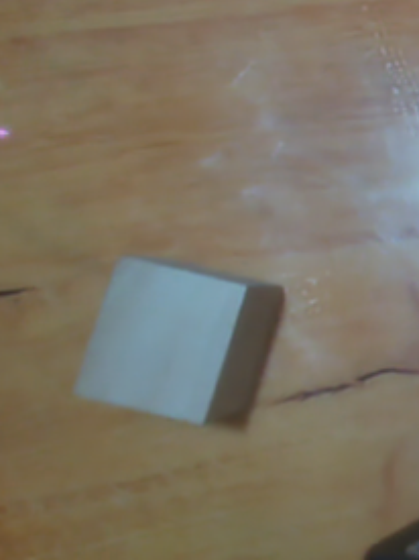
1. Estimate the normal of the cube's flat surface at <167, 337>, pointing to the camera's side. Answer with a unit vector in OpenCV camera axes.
x=-0.34, y=-0.01, z=-0.94
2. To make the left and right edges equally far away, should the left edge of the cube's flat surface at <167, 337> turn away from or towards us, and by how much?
turn it 22° towards us
